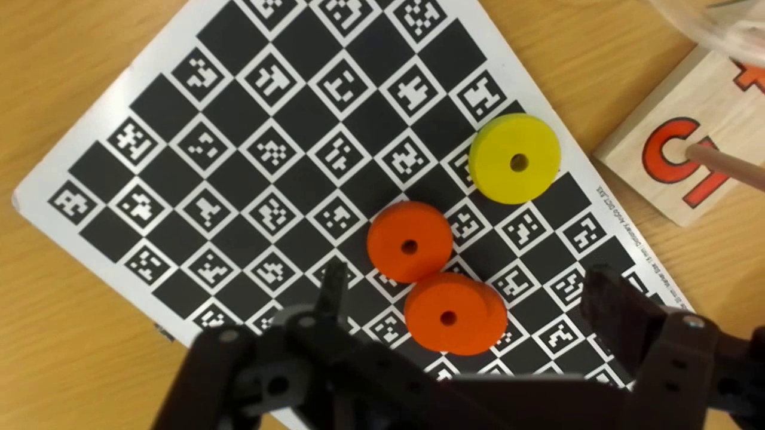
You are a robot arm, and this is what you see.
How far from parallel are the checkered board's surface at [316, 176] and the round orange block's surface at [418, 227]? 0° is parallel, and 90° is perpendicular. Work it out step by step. Normal (right, down, forward): [0.02, 0.34, -0.94]
Other normal: [0.00, 0.35, -0.94]
Result: 1 deg.
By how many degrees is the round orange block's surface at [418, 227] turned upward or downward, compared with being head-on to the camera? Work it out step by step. Normal (right, down, forward): [0.00, 0.35, -0.94]
Result: 22 deg down.
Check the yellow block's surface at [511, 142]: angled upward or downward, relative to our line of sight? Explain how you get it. Normal (right, down, forward): [0.01, 0.34, -0.94]
Result: Down.
